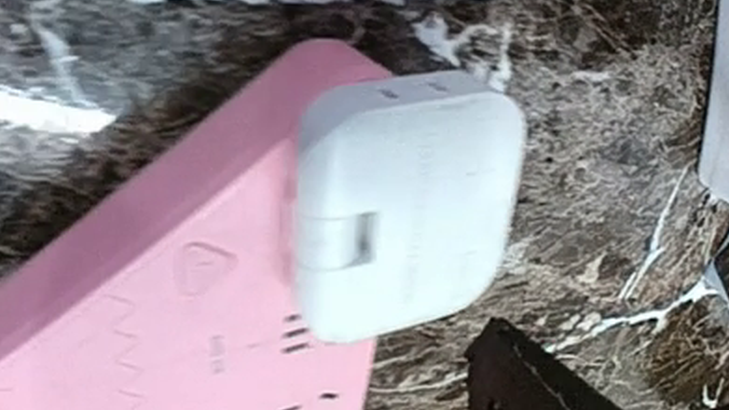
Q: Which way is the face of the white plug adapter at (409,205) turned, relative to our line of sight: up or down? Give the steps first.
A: Normal (right, down, forward): x=0.41, y=0.49, z=-0.77
Result: Down.
